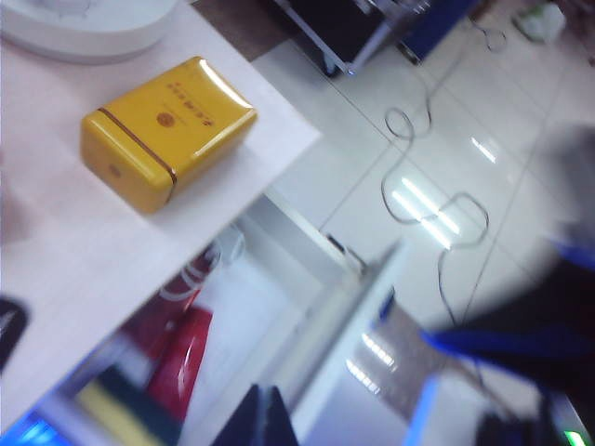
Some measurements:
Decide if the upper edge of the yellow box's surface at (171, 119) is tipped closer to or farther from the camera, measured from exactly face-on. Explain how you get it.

Normal (right, down, forward): [0.43, -0.38, -0.82]
Result: Farther.

